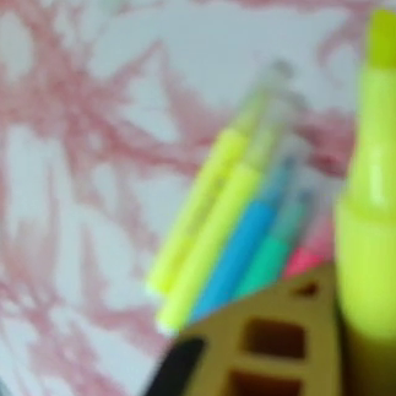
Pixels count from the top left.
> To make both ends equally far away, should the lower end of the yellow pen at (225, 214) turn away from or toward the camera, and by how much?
Turn it toward the camera by 7°
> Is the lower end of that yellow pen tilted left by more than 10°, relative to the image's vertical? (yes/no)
Yes
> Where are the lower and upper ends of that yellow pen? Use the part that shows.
(165, 332) and (291, 93)
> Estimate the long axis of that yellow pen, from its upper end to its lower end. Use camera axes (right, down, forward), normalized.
(-0.48, 0.87, 0.11)
